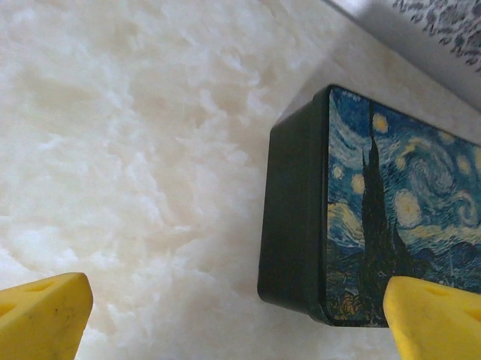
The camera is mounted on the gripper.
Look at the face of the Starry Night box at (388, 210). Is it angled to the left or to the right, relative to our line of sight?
right

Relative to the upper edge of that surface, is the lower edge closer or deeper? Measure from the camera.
closer

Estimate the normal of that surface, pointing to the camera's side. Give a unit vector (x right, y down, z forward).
(0.42, -0.21, -0.88)

